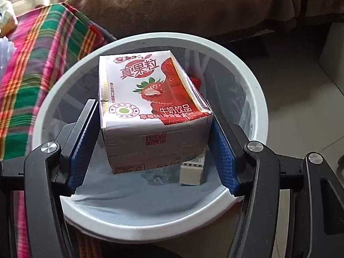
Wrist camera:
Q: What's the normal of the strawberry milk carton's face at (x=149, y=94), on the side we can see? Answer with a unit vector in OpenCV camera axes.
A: (0.08, -0.62, -0.78)
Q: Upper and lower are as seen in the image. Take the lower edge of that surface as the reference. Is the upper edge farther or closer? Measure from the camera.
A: farther
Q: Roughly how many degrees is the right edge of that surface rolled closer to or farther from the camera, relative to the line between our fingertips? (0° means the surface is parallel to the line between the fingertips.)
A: 0 deg
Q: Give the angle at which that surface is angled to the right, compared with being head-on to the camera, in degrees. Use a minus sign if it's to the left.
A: 1
